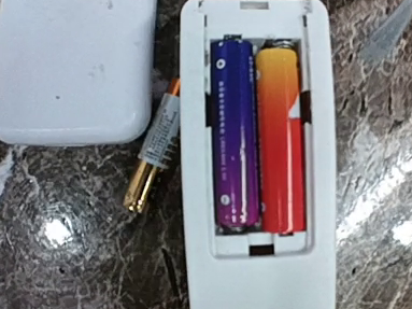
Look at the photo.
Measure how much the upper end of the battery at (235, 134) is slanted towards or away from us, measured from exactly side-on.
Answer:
4° away from us
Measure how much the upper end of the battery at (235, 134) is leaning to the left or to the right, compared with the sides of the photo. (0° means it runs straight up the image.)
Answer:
2° to the left
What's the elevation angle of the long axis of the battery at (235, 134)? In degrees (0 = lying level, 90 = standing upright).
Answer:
0°
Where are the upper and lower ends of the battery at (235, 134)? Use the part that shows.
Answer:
(231, 37) and (239, 230)
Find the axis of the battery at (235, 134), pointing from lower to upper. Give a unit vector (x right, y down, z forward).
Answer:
[-0.04, -1.00, 0.02]
